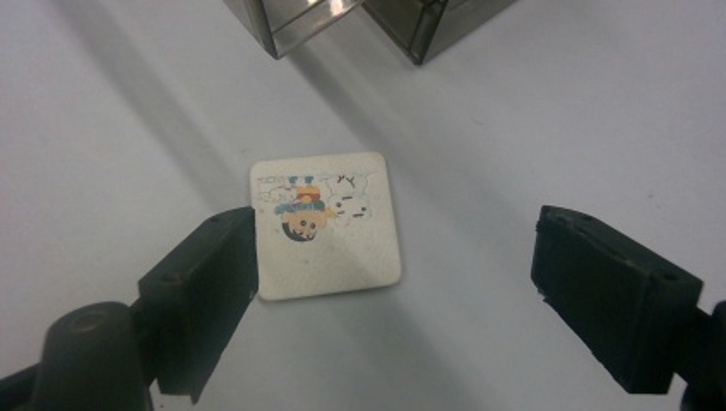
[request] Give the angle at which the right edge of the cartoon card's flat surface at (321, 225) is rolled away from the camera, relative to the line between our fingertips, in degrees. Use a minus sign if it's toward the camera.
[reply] 5
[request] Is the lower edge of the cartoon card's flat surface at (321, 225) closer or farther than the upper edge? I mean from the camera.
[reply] Closer.
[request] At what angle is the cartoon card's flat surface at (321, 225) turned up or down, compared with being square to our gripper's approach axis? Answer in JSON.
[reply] {"direction": "up", "degrees": 33}
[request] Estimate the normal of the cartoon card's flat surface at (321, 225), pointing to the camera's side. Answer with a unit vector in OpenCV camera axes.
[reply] x=0.09, y=-0.25, z=-0.96
